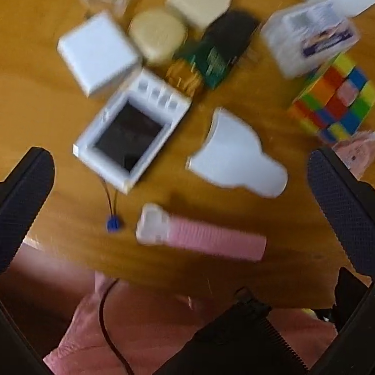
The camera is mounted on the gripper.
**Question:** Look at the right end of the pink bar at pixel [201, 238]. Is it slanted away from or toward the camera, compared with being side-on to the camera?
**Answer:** Away.

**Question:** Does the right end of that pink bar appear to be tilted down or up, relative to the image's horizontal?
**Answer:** Down.

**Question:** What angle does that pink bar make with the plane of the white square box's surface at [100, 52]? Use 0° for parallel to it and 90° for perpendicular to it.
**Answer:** 3 degrees.

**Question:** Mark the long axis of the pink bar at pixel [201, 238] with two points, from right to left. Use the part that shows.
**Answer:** [265, 249] and [137, 221]

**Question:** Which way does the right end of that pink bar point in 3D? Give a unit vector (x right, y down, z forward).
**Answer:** [0.94, 0.27, 0.19]

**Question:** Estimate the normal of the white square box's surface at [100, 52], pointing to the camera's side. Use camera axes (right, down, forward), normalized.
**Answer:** [0.11, 0.08, -0.99]

